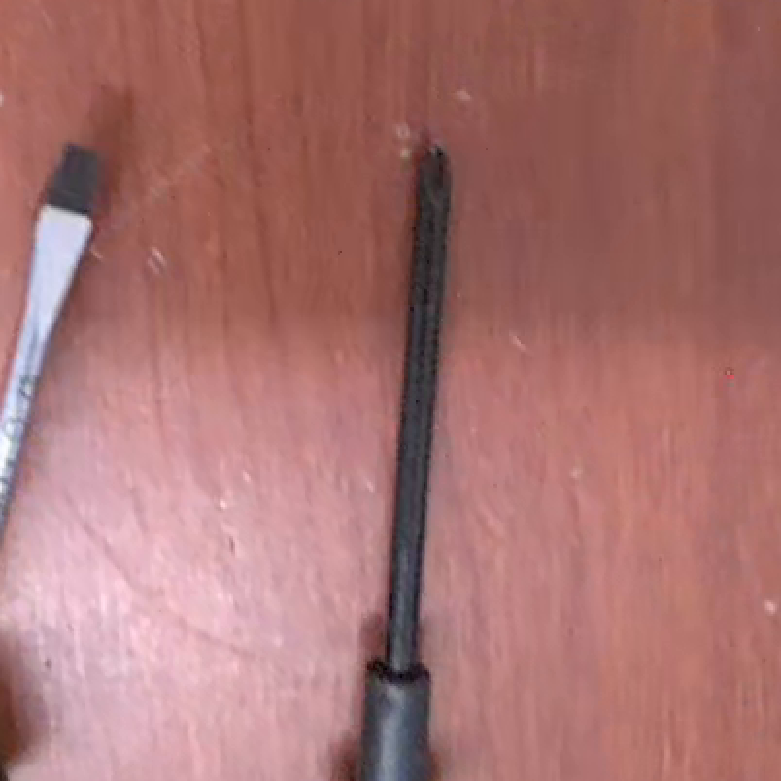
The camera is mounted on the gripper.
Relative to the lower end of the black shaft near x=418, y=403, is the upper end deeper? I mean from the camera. no
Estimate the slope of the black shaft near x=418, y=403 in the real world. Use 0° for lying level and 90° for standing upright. 0 deg
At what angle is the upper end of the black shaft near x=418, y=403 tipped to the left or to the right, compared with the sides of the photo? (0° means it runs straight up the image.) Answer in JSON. {"direction": "right", "degrees": 4}
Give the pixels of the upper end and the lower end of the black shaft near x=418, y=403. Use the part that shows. x=437, y=146 and x=398, y=673
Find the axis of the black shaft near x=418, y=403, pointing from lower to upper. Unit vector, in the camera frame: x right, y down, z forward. [0.08, -0.97, -0.25]
